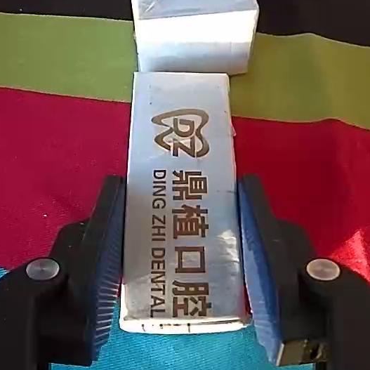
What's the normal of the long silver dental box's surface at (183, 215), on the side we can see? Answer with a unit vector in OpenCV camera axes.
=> [0.01, -0.40, -0.91]
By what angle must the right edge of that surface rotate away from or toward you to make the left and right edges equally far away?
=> turn it 1° toward me
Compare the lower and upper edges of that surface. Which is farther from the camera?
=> upper
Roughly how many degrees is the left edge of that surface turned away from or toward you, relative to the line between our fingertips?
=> 1° away
